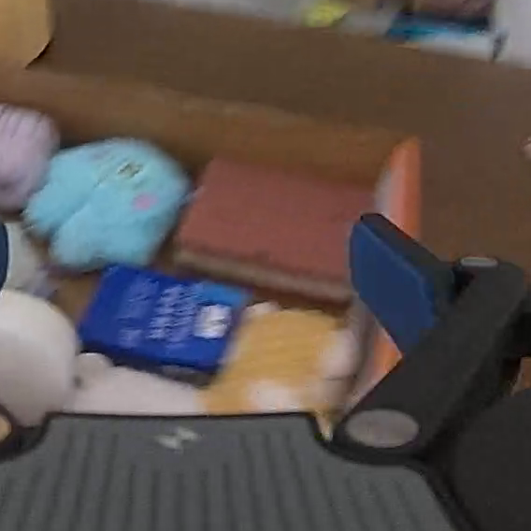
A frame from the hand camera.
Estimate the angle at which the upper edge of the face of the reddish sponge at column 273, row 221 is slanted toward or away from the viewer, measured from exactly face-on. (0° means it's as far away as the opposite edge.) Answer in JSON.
{"direction": "away", "degrees": 39}
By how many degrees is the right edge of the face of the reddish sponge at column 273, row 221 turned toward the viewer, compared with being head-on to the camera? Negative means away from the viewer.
-8
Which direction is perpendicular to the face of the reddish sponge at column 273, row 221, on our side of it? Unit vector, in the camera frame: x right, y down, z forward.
[0.10, -0.58, -0.81]
